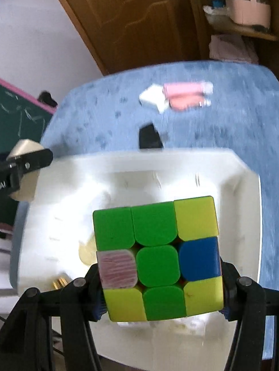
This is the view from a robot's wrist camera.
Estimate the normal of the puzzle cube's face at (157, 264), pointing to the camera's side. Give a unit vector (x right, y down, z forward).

[-0.14, -0.23, -0.96]

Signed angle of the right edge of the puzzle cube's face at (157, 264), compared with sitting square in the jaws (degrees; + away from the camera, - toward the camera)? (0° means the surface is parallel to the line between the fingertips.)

-1

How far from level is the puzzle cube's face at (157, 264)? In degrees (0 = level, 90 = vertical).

16°

